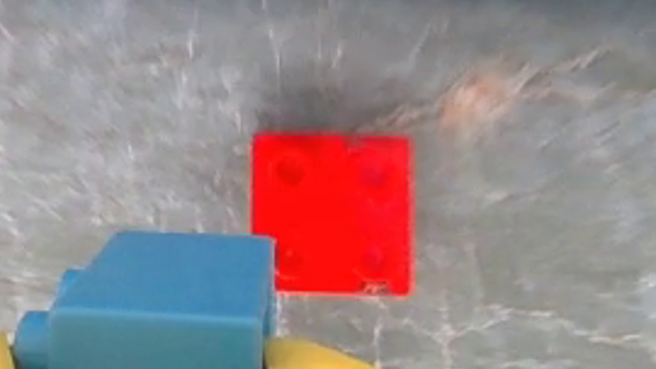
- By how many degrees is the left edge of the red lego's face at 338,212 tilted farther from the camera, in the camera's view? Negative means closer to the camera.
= -4
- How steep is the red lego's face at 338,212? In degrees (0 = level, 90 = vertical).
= 1 deg
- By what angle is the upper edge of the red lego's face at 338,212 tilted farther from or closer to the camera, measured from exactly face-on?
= closer by 5 deg
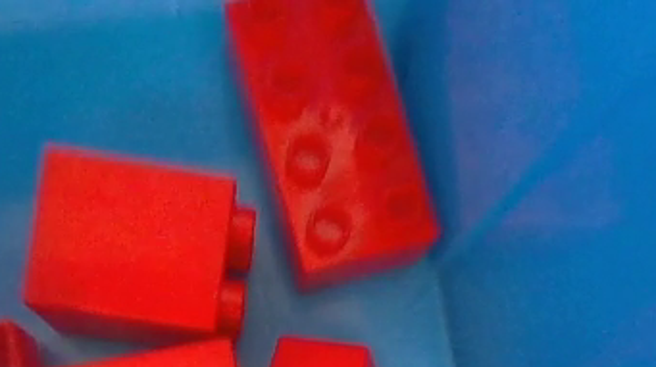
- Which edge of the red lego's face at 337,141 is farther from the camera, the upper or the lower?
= upper
